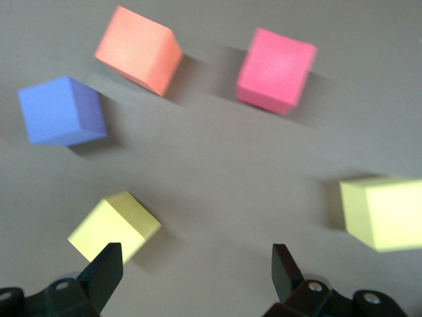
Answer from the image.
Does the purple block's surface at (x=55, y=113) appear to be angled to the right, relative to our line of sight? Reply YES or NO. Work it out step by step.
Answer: Normal (right, down, forward): x=-0.08, y=-0.01, z=-1.00
Result: NO
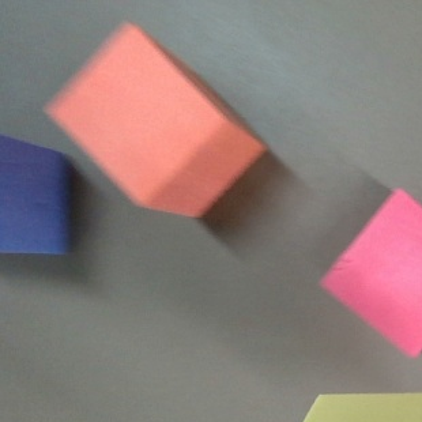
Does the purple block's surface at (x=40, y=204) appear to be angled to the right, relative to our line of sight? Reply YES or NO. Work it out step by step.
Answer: Normal (right, down, forward): x=0.91, y=0.06, z=-0.41
Result: YES
